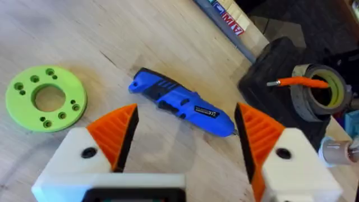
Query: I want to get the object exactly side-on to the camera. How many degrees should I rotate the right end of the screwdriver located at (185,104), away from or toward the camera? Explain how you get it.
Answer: Ends: right (236,134); left (135,74)
Axis, left to right (right, down, forward): (0.84, 0.50, 0.20)
Result: turn it toward the camera by 15 deg
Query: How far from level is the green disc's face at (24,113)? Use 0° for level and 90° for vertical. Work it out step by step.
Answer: Normal (right, down, forward): (0.44, -0.15, -0.89)
Up: (0.44, -0.14, -0.88)
Result: 0 deg
